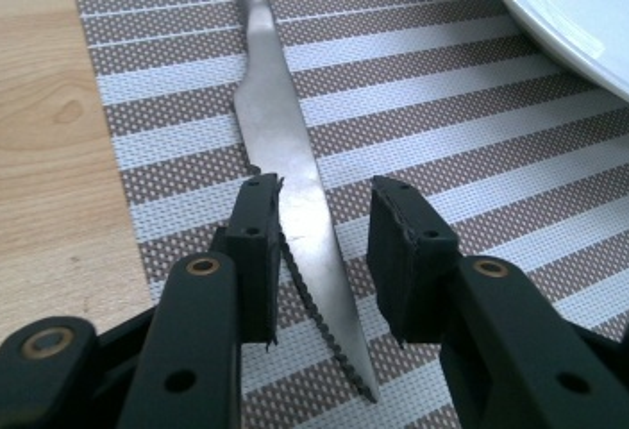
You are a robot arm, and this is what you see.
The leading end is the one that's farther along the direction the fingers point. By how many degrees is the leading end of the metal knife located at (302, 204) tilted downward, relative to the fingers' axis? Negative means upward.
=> -54
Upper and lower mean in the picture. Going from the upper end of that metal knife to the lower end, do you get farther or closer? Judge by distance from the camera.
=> closer
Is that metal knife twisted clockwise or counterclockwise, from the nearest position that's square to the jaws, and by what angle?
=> CCW by 20 degrees
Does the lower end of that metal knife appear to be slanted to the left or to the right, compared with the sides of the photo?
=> right
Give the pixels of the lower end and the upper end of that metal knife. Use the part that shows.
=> (364, 404) and (239, 1)
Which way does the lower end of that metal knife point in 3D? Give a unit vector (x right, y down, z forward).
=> [0.29, 0.91, -0.29]
